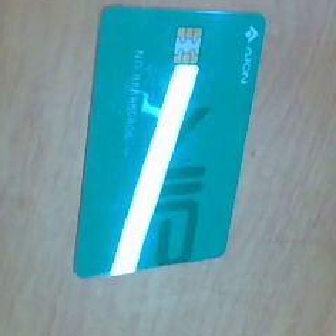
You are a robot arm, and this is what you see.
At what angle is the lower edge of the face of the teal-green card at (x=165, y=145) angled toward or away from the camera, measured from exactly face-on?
Away by 26 deg.
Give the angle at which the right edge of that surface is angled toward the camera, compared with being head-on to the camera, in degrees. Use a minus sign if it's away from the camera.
-28
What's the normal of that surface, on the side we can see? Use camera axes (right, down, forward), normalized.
(0.43, 0.43, -0.79)
